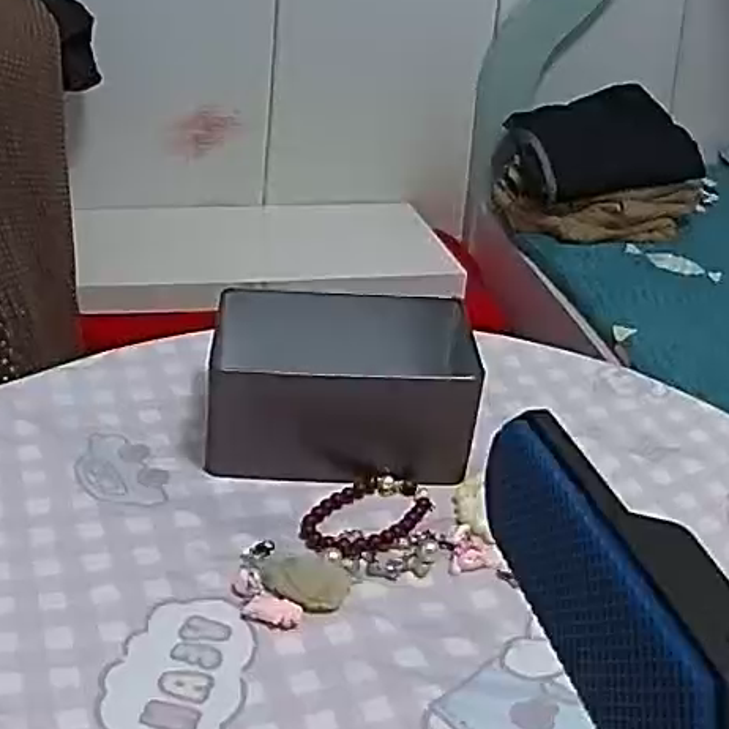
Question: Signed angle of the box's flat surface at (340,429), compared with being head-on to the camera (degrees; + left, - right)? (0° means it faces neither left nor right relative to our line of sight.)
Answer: -2

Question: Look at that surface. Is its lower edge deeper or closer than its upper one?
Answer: Deeper.

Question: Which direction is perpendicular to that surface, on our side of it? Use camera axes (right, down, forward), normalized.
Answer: [0.06, 0.49, -0.87]

